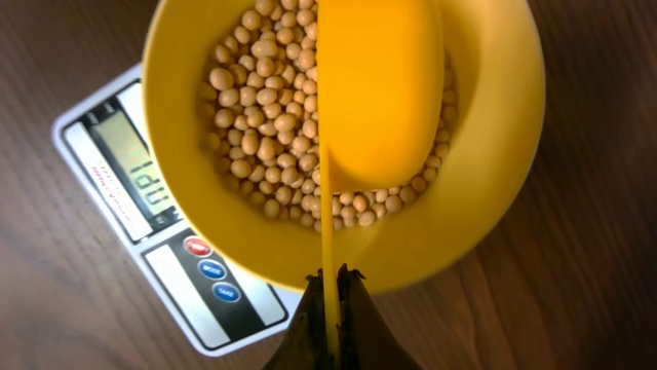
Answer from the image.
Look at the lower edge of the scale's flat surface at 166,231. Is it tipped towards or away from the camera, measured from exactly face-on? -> away
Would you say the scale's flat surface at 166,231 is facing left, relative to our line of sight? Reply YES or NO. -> YES
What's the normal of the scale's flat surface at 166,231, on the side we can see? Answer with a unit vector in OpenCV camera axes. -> (-0.08, 0.24, -0.97)
